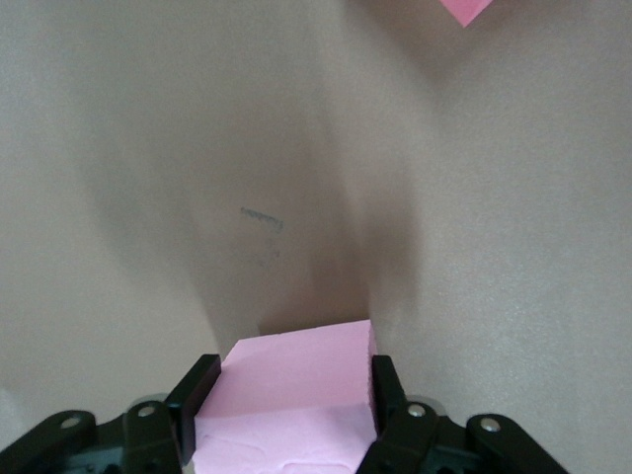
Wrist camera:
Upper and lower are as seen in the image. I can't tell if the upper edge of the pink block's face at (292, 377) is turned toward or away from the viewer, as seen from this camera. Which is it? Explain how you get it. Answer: Normal (right, down, forward): [-0.20, -0.96, -0.19]
Result: away from the viewer
